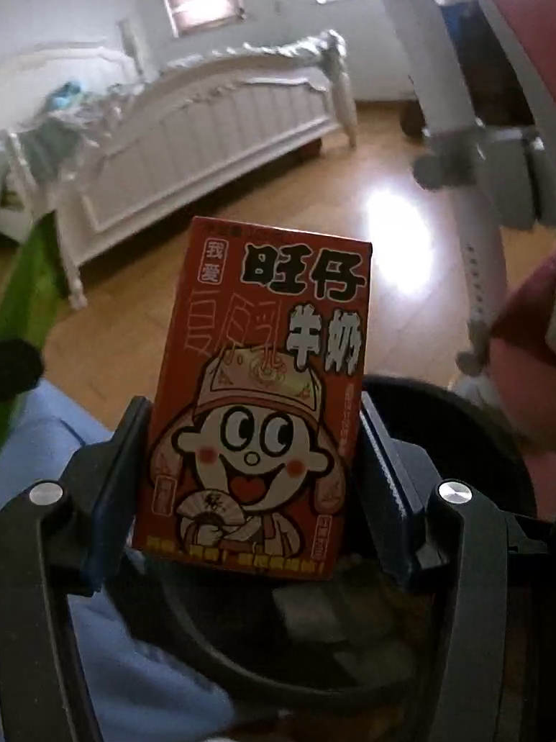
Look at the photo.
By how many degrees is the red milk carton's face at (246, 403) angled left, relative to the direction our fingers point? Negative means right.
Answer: 4
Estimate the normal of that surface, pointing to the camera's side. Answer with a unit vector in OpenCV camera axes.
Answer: (0.02, -0.13, -0.99)
